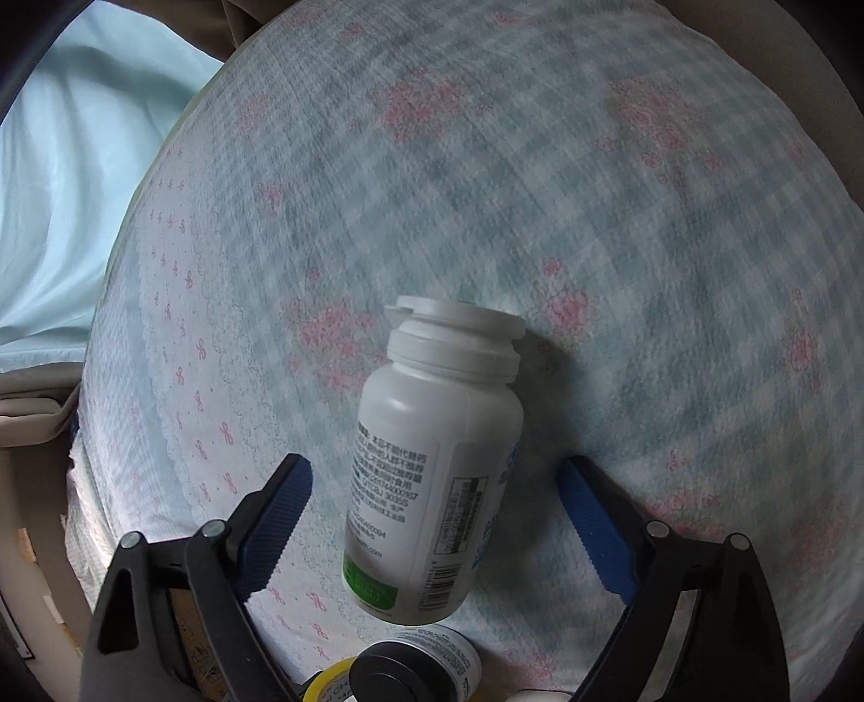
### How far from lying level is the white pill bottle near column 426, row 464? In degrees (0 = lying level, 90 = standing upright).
4 deg

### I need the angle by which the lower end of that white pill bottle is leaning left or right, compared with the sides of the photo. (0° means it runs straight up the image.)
11 deg left

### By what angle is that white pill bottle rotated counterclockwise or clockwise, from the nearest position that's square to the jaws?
10 deg clockwise

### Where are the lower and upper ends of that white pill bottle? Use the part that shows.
column 394, row 623 and column 457, row 301

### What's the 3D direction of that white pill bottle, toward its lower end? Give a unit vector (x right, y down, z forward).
[-0.18, 0.98, 0.02]

